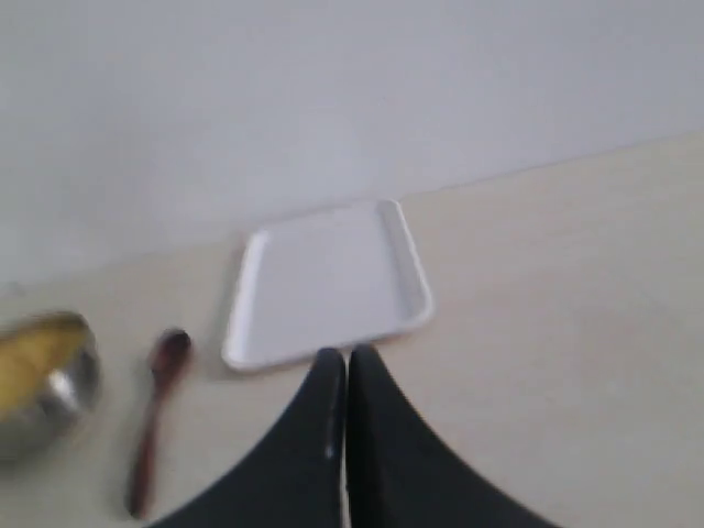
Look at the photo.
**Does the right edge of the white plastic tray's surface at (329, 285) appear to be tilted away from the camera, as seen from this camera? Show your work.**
Normal (right, down, forward): x=-0.26, y=-0.82, z=-0.50
Result: No

